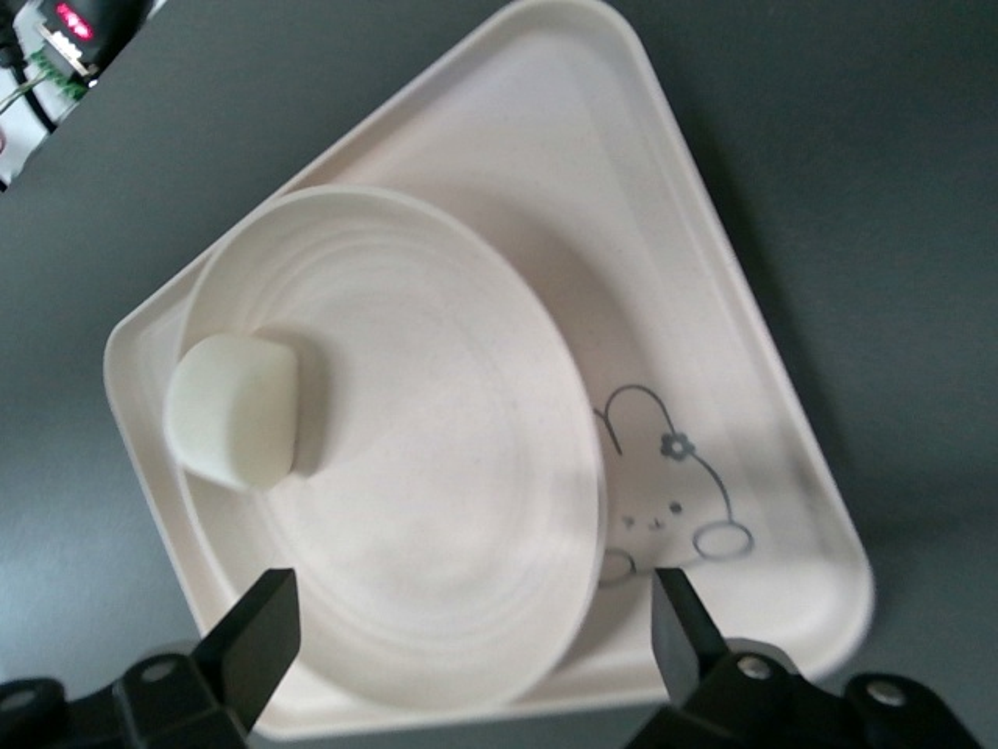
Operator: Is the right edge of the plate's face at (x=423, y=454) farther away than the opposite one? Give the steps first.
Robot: Normal (right, down, forward): x=-0.45, y=0.14, z=-0.88
Result: nope
